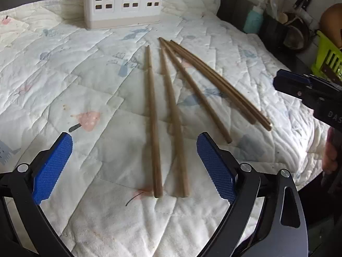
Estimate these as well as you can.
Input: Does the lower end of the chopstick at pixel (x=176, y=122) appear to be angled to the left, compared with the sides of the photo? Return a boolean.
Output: false
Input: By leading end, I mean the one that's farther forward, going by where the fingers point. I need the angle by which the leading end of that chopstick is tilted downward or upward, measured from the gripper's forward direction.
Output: upward by 28 degrees
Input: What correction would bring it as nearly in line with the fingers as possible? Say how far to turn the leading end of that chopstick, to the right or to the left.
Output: turn it to the left by 1 degree
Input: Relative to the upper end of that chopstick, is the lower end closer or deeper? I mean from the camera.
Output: closer
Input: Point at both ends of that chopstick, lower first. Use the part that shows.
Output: (x=186, y=197) and (x=160, y=48)
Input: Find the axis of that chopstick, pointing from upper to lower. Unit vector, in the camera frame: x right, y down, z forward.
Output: [0.13, 0.84, -0.52]
